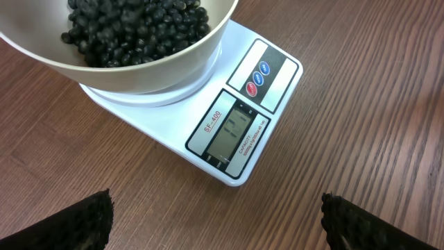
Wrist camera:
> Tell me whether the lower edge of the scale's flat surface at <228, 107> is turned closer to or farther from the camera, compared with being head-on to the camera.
Closer
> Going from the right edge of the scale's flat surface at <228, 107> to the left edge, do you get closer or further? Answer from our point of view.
Closer
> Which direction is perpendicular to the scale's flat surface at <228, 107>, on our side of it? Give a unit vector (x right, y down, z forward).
[0.16, -0.27, -0.95]
